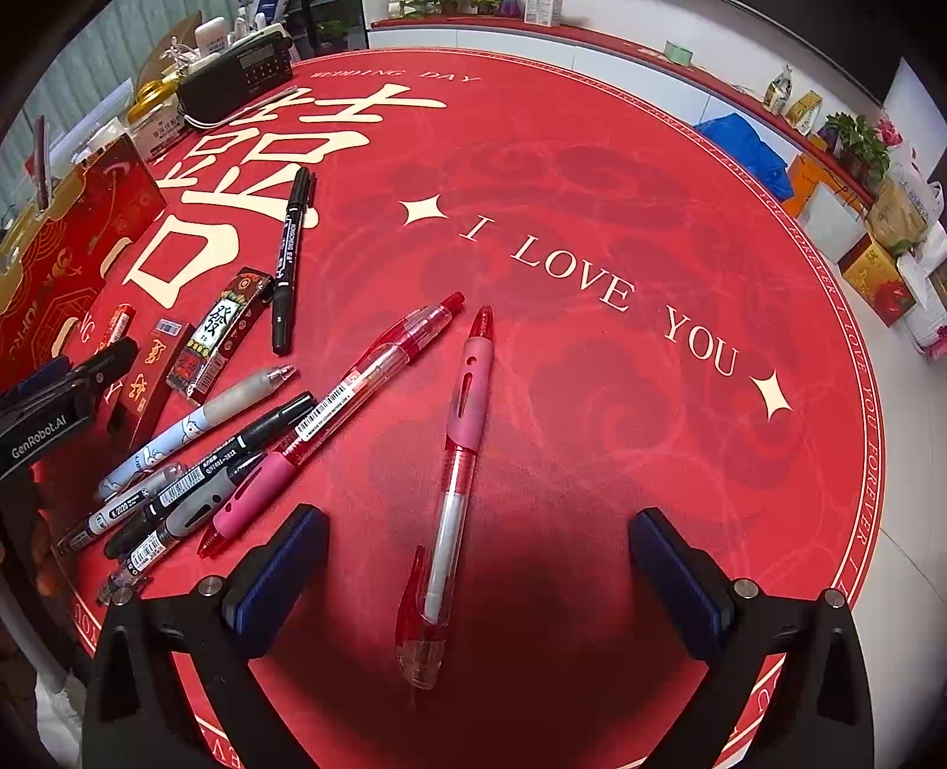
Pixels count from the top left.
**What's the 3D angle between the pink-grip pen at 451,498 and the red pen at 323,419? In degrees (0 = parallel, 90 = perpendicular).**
29 deg

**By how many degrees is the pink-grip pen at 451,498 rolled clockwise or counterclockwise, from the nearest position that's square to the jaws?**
13 deg clockwise

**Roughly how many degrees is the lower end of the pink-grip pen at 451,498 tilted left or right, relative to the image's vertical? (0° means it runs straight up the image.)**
12 deg left

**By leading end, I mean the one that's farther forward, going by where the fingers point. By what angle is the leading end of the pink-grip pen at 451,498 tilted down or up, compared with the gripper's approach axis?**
58 deg up

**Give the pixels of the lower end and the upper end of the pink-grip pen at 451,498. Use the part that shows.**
412,687 and 491,307

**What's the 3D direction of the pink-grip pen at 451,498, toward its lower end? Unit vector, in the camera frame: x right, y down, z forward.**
[-0.20, 0.92, -0.34]

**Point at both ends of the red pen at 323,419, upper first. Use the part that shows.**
458,290 and 204,559

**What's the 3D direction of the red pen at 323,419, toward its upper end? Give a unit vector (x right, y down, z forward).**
[0.65, -0.69, 0.33]

